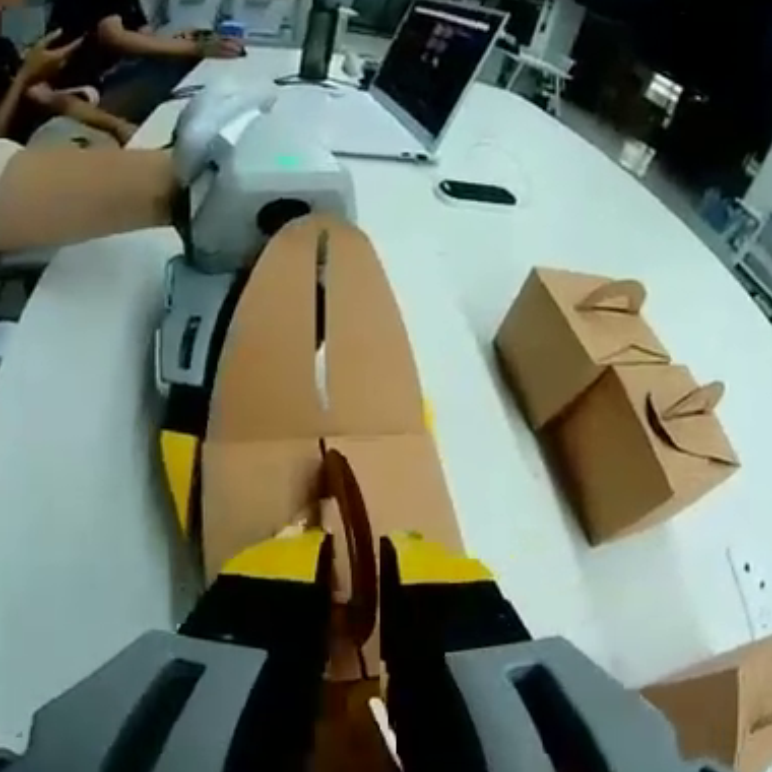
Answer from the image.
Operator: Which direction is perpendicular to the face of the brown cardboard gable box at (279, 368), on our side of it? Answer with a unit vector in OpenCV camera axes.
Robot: [0.34, 0.21, -0.92]
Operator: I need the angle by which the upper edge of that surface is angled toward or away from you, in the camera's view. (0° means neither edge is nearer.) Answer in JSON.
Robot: {"direction": "toward", "degrees": 10}
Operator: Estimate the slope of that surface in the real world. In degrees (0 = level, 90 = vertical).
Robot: 48 deg
